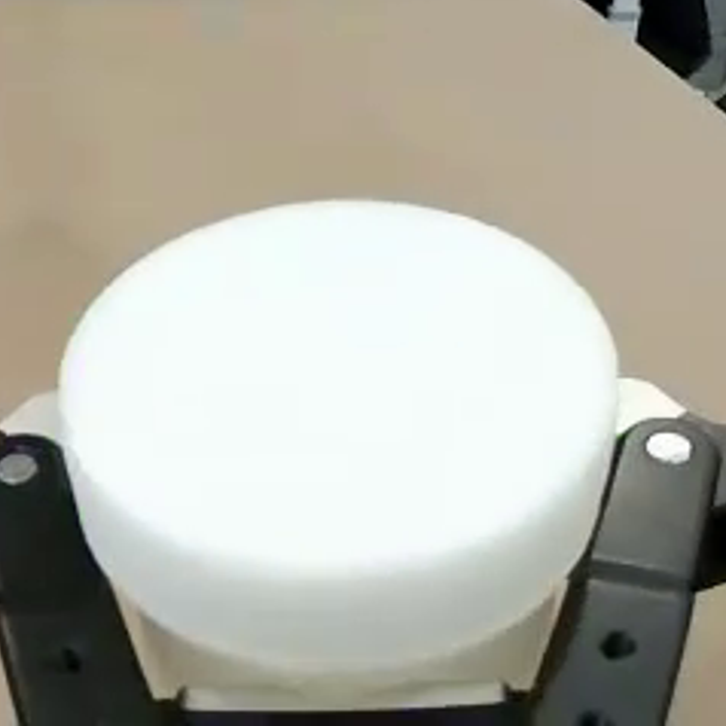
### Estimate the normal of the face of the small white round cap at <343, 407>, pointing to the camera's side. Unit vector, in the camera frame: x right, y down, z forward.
(-0.05, -0.75, -0.66)

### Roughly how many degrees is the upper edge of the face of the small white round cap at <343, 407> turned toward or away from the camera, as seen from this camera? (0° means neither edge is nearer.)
Away by 47°.

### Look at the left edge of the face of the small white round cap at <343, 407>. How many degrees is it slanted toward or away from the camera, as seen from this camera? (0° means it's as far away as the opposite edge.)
Away by 5°.

